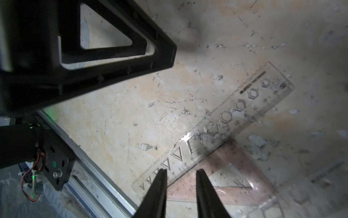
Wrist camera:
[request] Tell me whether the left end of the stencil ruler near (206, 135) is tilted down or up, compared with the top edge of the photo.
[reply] down
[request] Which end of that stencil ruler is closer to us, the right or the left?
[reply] the right end
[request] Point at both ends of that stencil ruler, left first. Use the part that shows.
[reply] (133, 190) and (285, 76)
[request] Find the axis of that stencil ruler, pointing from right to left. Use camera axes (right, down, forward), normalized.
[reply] (-0.71, 0.61, 0.34)
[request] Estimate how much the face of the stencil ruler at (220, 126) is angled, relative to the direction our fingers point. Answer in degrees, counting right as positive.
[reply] -21
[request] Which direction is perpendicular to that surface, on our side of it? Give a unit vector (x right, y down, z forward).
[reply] (-0.38, 0.06, -0.92)
